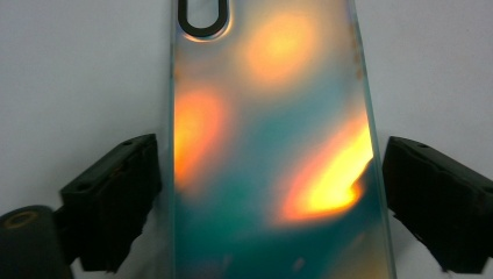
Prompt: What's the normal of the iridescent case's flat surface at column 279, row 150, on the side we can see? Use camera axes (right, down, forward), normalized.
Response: x=-0.02, y=-0.19, z=-0.98

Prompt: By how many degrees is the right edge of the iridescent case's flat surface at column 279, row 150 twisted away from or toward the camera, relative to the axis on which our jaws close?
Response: toward by 1 deg

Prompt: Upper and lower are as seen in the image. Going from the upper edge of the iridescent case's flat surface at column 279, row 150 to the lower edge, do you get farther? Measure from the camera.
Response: no

